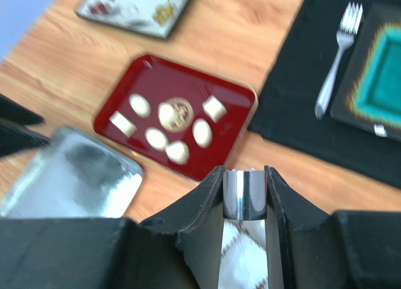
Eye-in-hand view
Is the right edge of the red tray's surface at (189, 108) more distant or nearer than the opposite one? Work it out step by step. Normal (right, down, forward): [-0.28, -0.32, -0.91]
Result: nearer
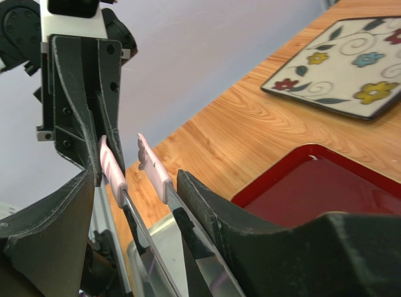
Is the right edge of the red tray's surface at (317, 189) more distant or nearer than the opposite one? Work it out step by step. Normal (right, down, forward): [-0.45, -0.64, -0.63]
Result: nearer
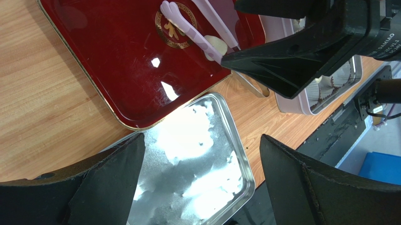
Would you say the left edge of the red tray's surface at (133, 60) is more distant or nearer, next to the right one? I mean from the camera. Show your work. Normal (right, down, forward): [0.49, 0.07, -0.87]
Result: nearer
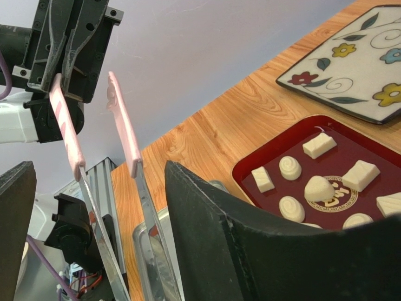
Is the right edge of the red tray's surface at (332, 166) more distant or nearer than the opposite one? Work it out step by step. Normal (right, down, forward): [-0.47, -0.64, -0.62]
Result: nearer
